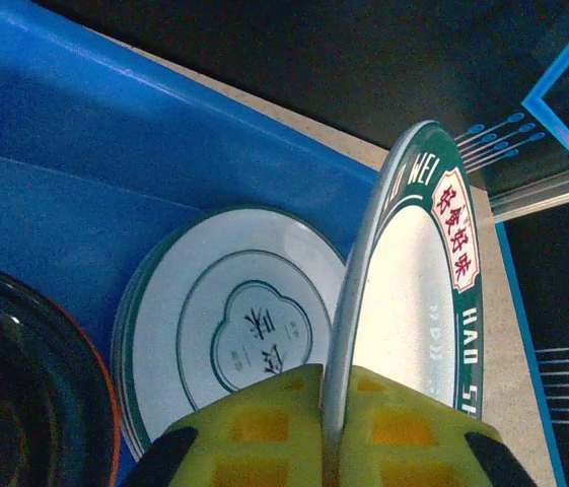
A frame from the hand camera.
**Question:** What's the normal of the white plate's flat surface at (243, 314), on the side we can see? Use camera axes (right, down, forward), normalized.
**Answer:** x=0.64, y=-0.26, z=-0.73

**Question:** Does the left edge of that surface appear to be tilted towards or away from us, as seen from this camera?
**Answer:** towards

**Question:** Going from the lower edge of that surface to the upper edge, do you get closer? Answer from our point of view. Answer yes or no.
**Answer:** no

